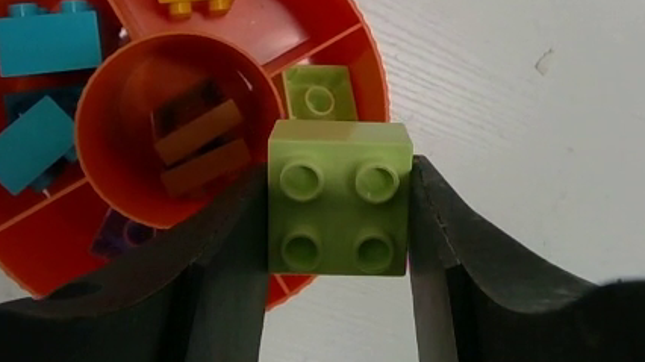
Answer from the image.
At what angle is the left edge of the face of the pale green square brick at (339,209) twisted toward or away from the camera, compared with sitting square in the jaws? Toward the camera by 5°.
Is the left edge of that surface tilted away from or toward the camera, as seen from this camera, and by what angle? Toward the camera by 3°.
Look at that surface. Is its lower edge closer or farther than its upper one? Farther.
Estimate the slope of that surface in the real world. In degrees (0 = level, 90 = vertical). 15°.
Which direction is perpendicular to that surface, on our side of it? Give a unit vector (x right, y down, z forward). x=0.02, y=0.33, z=-0.94
